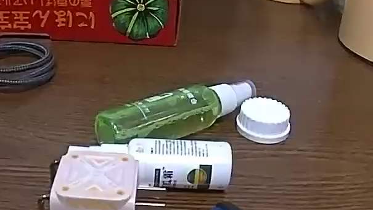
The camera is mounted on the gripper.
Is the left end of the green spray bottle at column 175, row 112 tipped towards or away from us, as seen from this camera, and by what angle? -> 35 degrees towards
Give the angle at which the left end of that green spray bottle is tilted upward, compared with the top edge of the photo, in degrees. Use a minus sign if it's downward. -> -15
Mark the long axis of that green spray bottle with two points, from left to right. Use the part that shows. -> column 95, row 133 and column 255, row 90
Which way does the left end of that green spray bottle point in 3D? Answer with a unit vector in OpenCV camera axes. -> x=-0.79, y=0.20, z=-0.57
